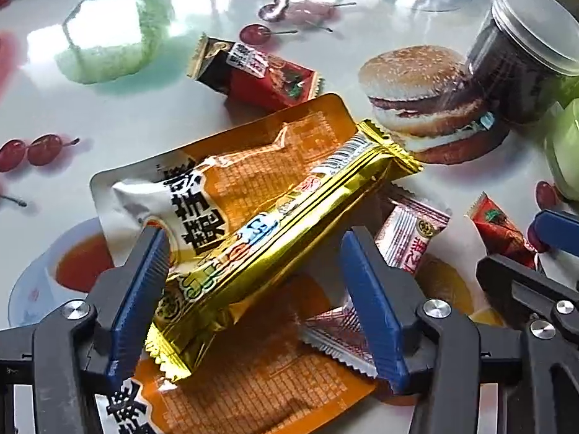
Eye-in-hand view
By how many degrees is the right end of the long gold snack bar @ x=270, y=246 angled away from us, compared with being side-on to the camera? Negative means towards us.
14
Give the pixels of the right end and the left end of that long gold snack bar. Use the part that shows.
x=390, y=133 and x=143, y=349
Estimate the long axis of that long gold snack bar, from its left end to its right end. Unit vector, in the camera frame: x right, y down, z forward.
(0.71, -0.64, 0.29)
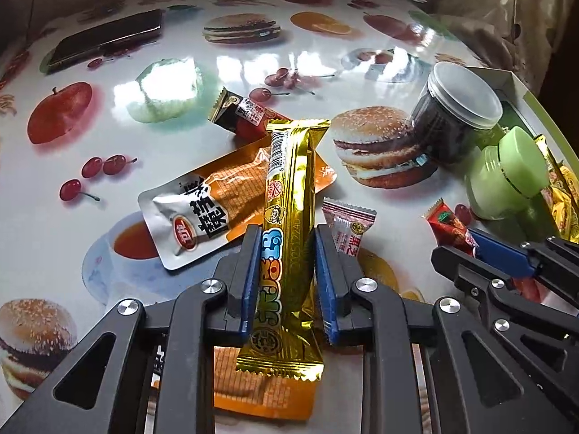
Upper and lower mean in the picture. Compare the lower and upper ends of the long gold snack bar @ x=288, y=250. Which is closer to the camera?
Lower.
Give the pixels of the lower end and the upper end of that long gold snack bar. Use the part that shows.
x=281, y=379 and x=293, y=118
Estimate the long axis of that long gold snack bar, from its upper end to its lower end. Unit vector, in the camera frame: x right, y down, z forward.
(-0.04, 0.96, -0.29)
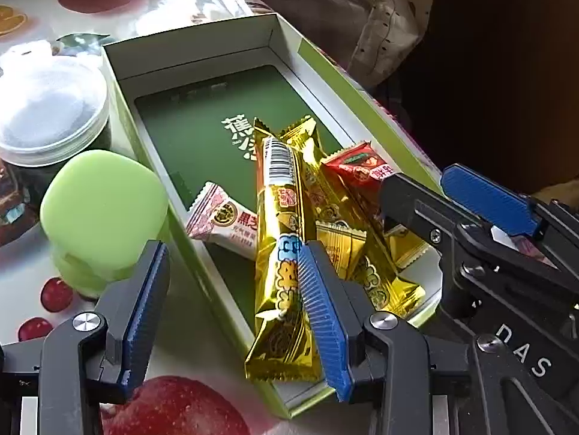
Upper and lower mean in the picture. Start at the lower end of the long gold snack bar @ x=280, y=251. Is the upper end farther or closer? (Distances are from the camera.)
Farther.
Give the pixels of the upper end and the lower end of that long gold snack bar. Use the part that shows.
x=278, y=119 and x=278, y=382
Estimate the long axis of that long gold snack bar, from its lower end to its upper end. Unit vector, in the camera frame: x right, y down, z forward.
(-0.03, -0.88, 0.47)
